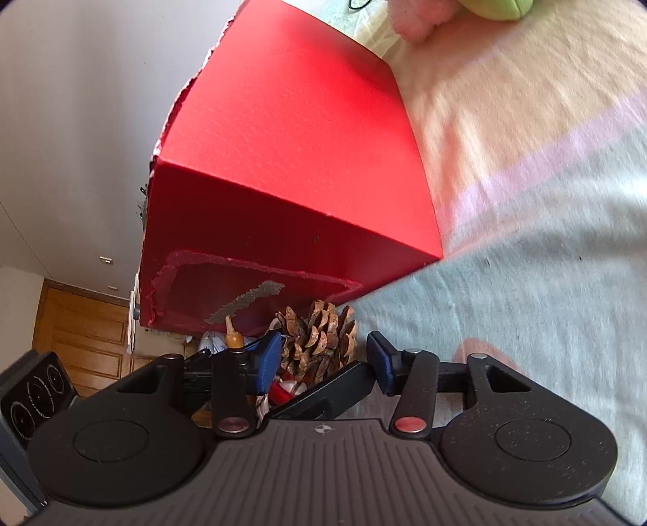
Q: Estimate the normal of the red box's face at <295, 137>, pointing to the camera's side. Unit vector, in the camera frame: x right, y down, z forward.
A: (0.55, -0.34, -0.76)
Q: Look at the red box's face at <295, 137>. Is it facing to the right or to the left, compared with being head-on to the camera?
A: To the right
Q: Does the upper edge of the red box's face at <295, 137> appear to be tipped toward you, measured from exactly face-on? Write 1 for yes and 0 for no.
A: 0
